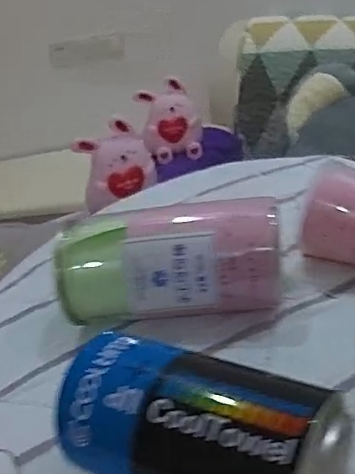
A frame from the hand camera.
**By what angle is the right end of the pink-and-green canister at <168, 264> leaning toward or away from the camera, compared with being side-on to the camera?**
Toward by 14 deg.

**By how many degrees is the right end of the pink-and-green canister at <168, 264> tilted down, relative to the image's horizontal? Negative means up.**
-6

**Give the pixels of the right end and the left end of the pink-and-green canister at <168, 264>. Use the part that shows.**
<283, 254> and <54, 278>

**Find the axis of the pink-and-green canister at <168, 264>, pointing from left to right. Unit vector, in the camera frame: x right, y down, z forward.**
(0.97, -0.08, -0.21)

